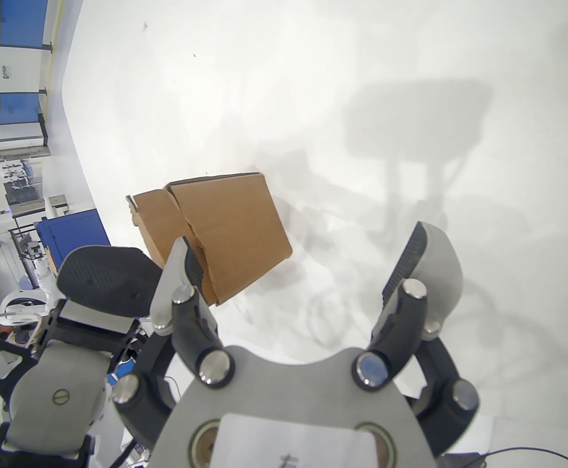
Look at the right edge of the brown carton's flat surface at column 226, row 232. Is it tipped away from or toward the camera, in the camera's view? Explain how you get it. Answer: Normal (right, down, forward): [0.70, -0.21, -0.68]
Result: away from the camera
